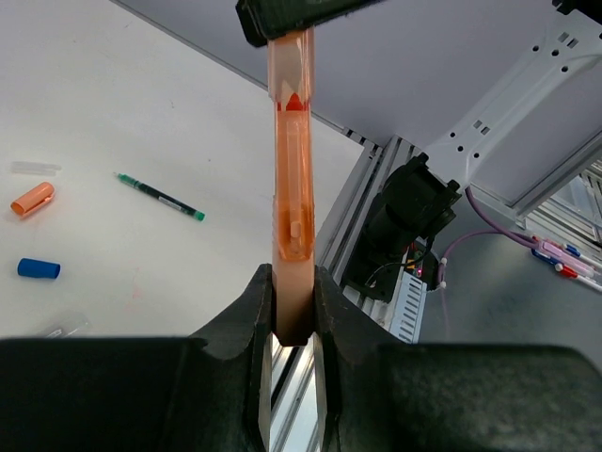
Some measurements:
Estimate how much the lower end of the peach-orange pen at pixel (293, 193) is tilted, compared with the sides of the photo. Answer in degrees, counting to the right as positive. 1
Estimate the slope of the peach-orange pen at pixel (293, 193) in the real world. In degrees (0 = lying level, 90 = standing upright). 47°
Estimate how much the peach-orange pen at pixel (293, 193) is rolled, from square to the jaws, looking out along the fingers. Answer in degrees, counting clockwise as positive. -2
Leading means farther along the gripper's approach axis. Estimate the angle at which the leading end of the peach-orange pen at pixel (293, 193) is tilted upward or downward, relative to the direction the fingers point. 52° up
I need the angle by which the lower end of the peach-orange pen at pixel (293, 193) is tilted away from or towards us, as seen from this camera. 7° away
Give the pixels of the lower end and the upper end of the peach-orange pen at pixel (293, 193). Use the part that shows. (296, 345) and (290, 29)
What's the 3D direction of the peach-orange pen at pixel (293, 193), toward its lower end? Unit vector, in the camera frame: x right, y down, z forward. x=0.01, y=0.98, z=0.19
